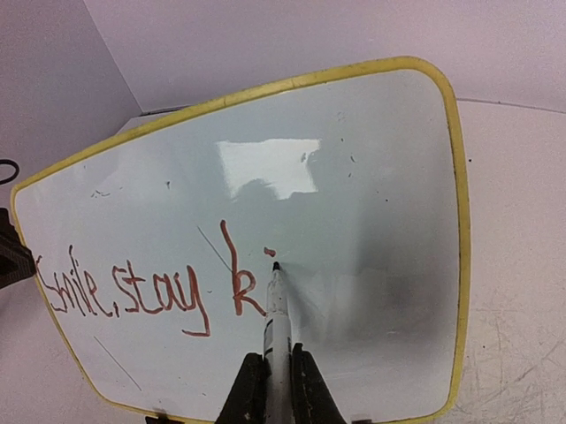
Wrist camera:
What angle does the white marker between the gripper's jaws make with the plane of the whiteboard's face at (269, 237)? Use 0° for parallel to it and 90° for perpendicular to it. 78 degrees
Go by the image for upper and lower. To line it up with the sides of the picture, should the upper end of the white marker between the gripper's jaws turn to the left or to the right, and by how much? Turn it 1 degree right
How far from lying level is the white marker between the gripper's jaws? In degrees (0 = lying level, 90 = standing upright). 33 degrees
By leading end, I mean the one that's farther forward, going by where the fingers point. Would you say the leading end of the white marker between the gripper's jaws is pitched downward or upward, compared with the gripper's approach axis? Down
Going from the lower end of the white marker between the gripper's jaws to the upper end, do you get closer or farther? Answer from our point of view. Farther
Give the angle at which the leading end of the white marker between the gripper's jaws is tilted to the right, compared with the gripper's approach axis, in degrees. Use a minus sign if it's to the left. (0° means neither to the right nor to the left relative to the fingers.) 0
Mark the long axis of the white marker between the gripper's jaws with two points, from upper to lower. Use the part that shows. (276, 262) and (278, 423)
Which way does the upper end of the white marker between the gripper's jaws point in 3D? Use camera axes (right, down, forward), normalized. [-0.03, -0.23, 0.97]
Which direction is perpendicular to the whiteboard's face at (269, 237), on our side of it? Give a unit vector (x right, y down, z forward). [-0.19, 0.26, -0.95]
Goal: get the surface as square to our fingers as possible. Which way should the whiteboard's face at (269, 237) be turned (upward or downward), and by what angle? Turn it 11 degrees down
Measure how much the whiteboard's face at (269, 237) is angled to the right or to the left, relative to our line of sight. 14 degrees left
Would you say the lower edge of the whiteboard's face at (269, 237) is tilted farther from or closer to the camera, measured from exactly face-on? Farther
